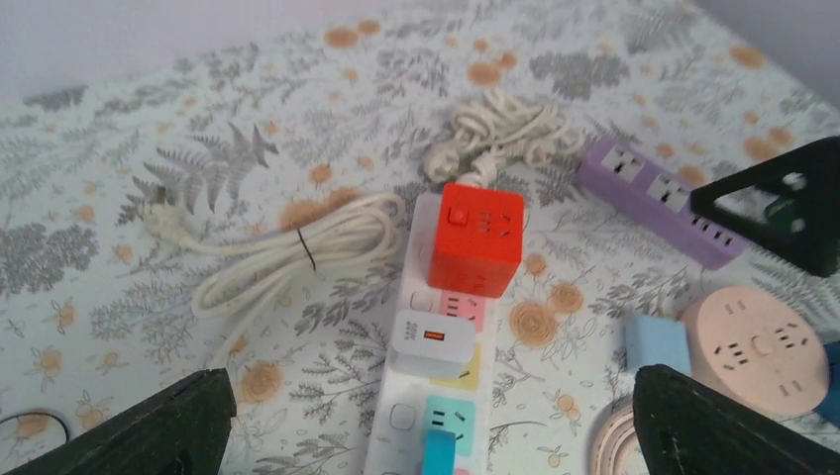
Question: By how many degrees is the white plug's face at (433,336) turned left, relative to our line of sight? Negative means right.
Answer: -6

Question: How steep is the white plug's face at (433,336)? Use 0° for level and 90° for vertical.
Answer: 1 degree

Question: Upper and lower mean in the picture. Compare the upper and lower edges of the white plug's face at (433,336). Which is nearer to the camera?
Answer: The lower edge

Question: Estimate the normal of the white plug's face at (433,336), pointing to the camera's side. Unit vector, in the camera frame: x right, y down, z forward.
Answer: (0.08, -0.50, -0.86)

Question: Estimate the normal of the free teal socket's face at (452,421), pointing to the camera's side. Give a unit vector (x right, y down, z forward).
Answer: (0.07, -0.48, -0.87)

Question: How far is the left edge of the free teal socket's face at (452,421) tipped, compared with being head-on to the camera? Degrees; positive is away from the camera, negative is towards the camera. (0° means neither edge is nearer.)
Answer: -8

